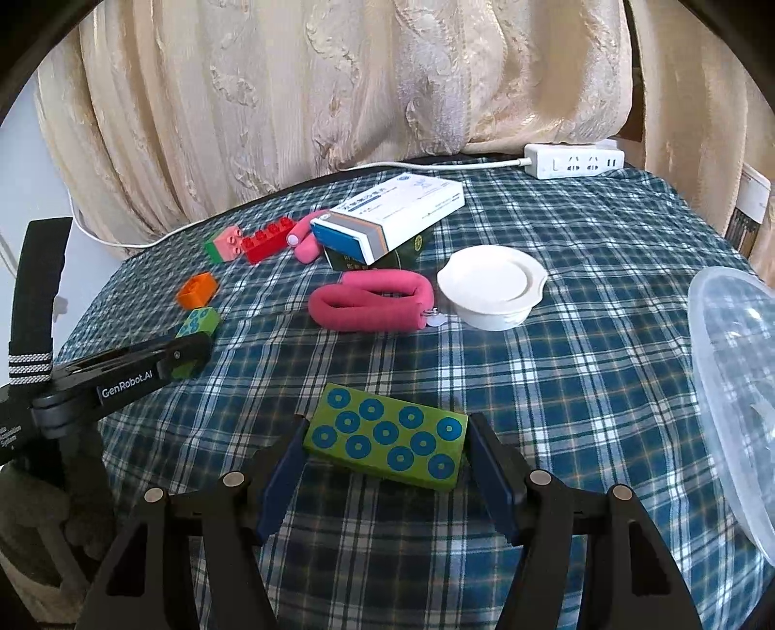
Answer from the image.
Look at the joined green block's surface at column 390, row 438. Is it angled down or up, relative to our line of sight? up
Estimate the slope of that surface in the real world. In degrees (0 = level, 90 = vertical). 12°
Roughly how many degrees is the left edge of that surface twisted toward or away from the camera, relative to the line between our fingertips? away from the camera by 2°
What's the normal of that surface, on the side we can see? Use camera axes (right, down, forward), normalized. (-0.03, -0.63, -0.77)
